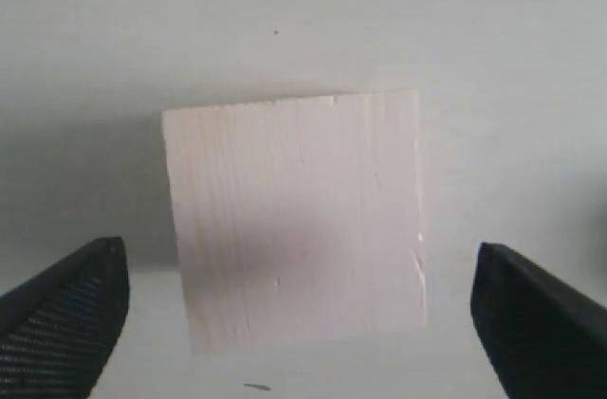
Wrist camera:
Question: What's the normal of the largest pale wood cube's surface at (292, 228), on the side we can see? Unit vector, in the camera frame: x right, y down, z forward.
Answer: (0.08, 0.23, -0.97)

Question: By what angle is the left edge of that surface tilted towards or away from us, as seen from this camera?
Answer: 3° towards us

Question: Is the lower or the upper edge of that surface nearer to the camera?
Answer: The upper edge

